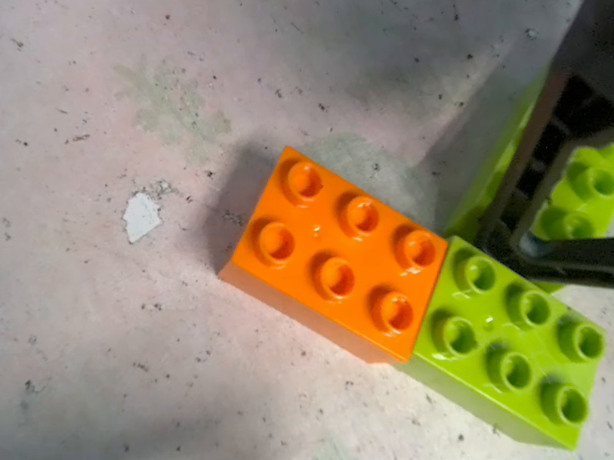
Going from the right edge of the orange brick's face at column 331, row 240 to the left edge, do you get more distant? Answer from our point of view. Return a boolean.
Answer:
false
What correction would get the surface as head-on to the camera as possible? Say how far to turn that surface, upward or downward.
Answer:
turn it 10 degrees down
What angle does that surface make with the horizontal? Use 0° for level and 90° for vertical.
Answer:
6 degrees
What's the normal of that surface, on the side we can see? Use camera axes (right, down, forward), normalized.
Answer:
[0.23, -0.18, -0.96]
